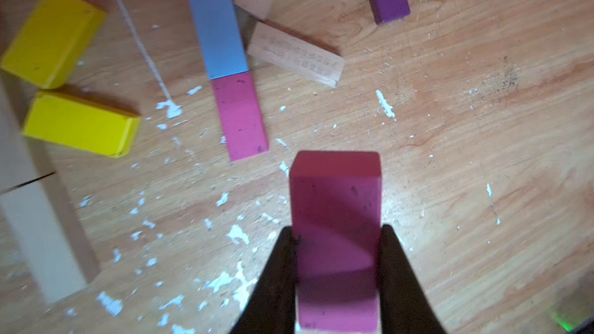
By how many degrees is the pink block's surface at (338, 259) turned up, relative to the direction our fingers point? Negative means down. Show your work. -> Normal (right, down, forward): (-0.18, 0.50, -0.85)
Fingers: (0.13, -0.67, 0.73)
Result: 12
